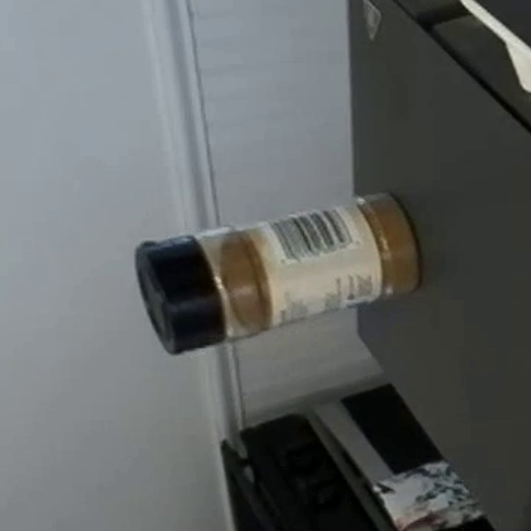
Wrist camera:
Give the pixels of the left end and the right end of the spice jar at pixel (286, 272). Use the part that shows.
(147, 313) and (415, 235)
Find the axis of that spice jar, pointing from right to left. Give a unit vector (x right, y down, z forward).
x=-0.93, y=0.30, z=-0.20
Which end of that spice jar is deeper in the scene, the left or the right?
right
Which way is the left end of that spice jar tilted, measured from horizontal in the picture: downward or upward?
down
